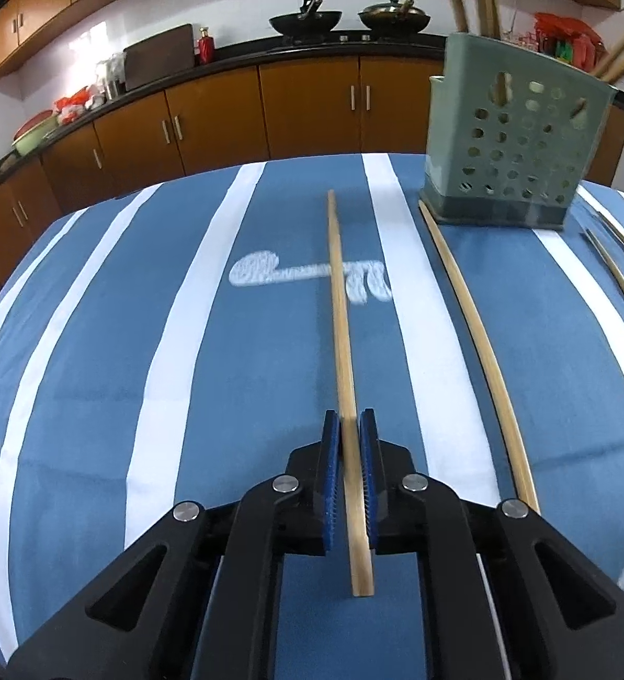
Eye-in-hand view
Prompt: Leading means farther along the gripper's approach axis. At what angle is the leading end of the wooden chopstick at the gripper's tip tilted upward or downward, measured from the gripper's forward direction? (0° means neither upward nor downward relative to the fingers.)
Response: 35 degrees up

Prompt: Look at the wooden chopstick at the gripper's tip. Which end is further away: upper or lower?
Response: Upper

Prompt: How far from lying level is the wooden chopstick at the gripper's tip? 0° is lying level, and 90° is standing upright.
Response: 2 degrees

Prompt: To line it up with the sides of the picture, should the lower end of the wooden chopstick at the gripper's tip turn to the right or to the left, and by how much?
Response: Turn it 5 degrees left

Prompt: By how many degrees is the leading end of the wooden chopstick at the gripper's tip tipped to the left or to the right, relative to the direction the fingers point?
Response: 5 degrees left

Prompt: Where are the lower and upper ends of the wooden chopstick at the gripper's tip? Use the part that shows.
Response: (363, 596) and (330, 190)

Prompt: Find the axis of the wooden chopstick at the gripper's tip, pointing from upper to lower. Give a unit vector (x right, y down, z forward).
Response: x=0.00, y=0.77, z=-0.63

